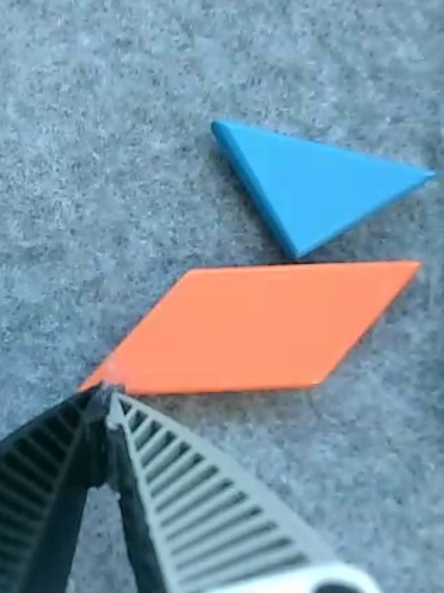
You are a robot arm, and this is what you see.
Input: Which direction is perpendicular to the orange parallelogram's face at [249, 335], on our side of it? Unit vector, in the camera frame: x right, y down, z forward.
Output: (0.13, -0.11, -0.99)
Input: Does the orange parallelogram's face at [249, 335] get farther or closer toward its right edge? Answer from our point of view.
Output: Farther.
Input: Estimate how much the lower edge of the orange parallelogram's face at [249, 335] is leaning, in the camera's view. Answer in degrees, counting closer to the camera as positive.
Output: 3
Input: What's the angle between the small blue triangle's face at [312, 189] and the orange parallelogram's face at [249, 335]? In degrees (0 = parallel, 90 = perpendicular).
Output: 3°.
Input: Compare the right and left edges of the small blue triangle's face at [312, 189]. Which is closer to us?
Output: Left.
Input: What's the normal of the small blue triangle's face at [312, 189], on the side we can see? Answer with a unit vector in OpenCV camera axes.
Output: (0.12, -0.05, -0.99)
